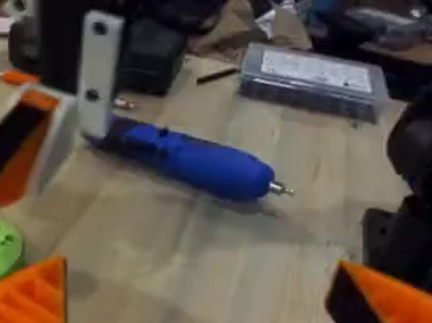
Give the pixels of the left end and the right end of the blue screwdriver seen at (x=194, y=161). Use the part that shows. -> (x=100, y=129) and (x=293, y=194)
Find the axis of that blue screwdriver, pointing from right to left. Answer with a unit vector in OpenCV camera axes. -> x=-0.91, y=-0.32, z=0.25
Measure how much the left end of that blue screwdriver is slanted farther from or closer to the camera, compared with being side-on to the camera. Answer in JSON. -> {"direction": "farther", "degrees": 17}
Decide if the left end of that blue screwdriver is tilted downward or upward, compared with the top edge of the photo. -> up
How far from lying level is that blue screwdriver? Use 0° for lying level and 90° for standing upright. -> 2 deg
